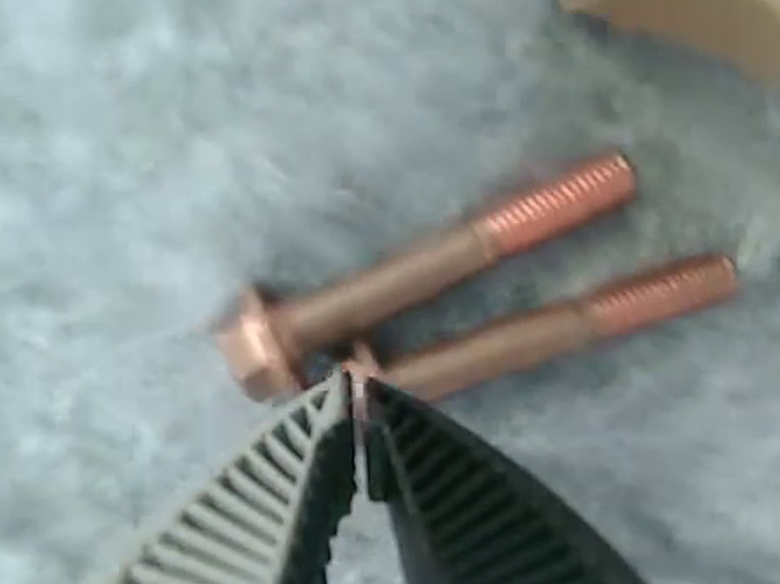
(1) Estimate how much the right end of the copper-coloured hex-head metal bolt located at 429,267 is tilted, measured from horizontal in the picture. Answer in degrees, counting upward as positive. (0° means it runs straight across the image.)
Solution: 26
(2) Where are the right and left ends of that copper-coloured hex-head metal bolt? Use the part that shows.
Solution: 631,167 and 229,366
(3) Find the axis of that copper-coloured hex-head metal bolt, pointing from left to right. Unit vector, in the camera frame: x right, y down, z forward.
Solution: [0.90, -0.44, -0.02]
